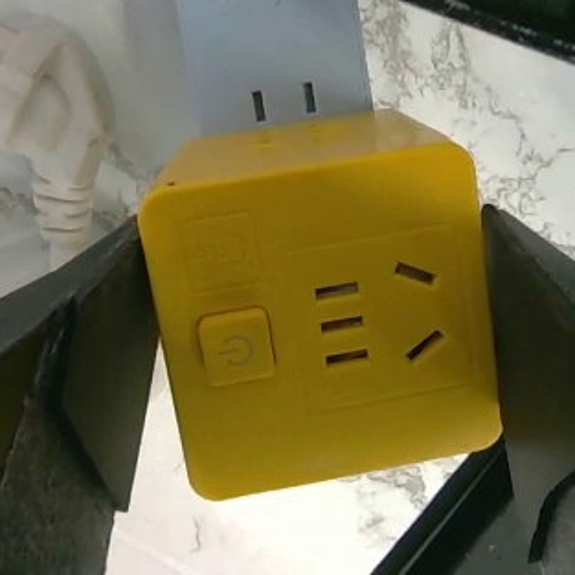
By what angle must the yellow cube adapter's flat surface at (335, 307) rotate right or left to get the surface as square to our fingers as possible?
turn it left by 7 degrees
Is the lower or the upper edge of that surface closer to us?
the upper edge
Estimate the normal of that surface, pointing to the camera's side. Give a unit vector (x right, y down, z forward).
(0.02, 0.34, -0.94)
